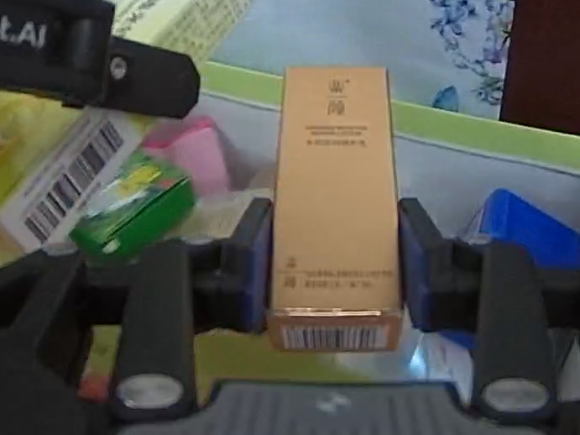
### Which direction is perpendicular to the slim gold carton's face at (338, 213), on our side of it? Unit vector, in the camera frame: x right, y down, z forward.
(-0.08, -0.56, -0.82)

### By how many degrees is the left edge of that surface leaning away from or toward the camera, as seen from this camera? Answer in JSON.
{"direction": "away", "degrees": 1}

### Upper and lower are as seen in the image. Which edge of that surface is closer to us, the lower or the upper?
lower

